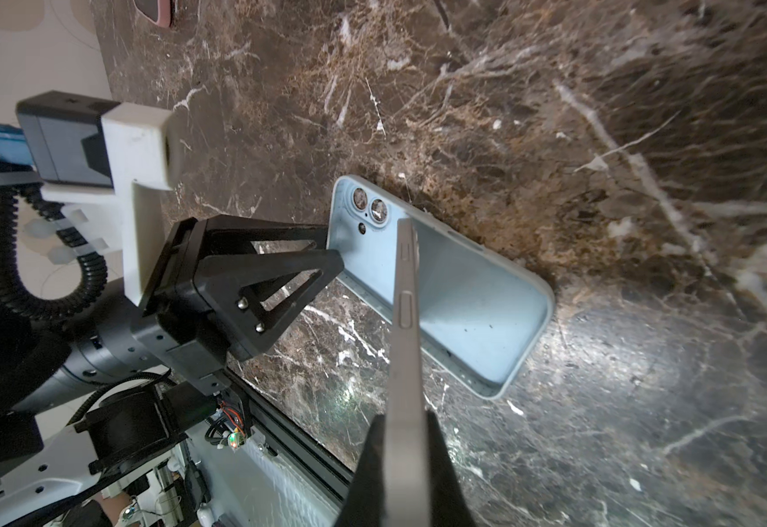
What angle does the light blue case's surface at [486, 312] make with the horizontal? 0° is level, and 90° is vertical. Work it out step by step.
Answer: Normal (right, down, forward): [-0.63, 0.21, -0.74]
Up: [-0.65, 0.23, -0.72]
Result: 2°
